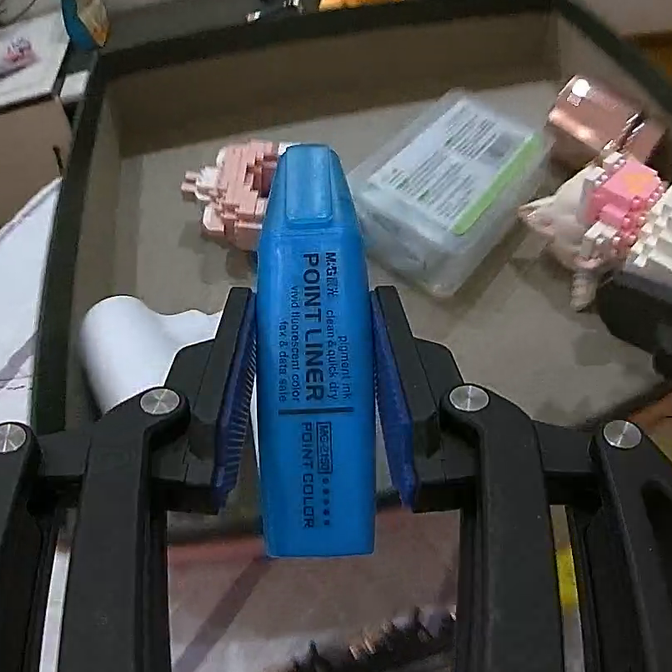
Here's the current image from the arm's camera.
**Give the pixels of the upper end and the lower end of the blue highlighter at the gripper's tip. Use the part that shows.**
(305, 144) and (325, 557)

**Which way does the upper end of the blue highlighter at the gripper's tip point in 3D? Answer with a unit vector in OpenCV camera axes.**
x=-0.06, y=-0.96, z=0.27

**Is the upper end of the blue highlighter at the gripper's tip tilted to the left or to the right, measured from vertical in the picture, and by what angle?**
3° left.

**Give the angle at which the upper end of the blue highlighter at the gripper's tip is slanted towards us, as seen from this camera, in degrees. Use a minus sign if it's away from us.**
-16

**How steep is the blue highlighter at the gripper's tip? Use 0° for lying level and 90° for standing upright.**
11°.

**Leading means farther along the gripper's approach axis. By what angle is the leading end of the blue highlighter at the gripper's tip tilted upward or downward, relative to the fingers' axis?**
40° up.

